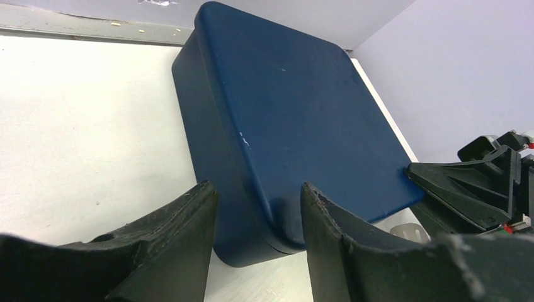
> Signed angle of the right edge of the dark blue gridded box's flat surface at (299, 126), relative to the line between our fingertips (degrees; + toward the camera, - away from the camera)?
-34
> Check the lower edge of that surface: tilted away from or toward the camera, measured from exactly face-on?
Toward
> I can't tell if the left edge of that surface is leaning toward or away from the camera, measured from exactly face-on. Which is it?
Toward
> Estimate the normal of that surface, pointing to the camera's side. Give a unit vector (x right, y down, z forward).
(0.56, -0.47, -0.68)
